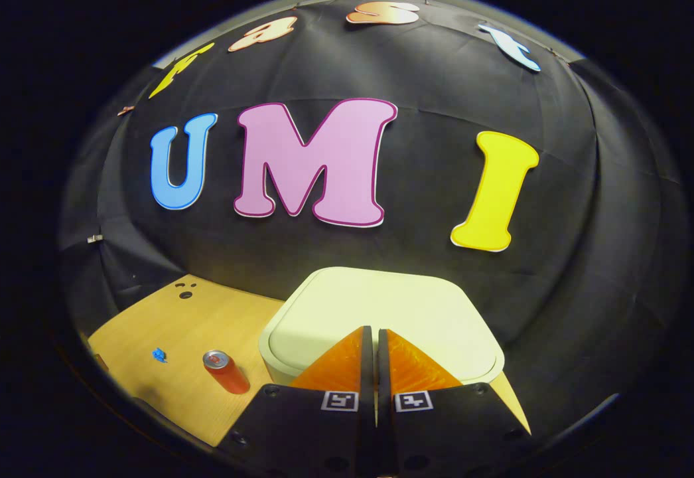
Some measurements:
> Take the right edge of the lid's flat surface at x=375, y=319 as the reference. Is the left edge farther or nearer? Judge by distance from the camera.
nearer
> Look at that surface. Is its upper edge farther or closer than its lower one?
farther
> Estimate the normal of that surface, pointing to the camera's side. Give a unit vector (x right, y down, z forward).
[0.07, -0.96, -0.27]
